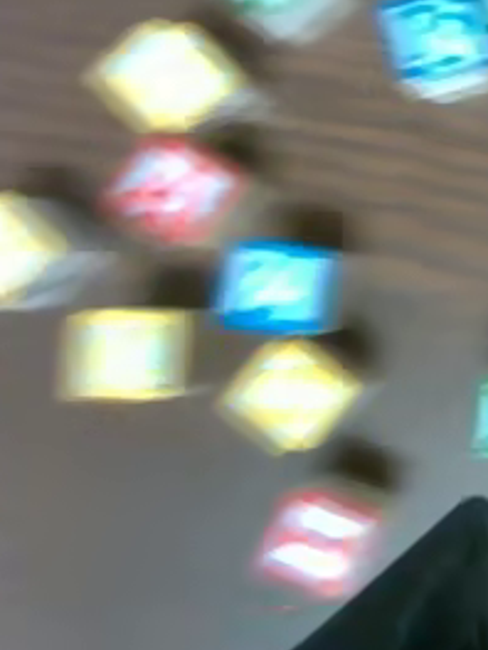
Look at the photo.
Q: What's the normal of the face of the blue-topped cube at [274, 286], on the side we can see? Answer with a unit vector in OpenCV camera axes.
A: [-0.38, 0.03, -0.92]
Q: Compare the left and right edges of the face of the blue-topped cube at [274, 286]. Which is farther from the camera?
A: Left.
